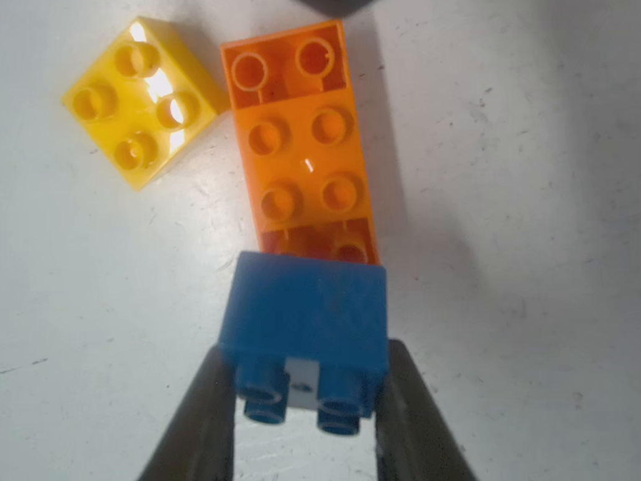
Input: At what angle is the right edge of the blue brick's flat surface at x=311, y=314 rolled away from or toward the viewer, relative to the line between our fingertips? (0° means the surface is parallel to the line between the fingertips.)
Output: Toward by 4°.
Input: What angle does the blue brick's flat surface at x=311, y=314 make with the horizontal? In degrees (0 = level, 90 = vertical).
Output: 47°.
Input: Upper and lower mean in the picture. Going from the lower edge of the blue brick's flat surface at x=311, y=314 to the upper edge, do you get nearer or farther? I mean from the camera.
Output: Farther.
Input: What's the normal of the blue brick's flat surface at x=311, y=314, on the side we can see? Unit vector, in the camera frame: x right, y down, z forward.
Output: [0.04, -0.40, -0.92]
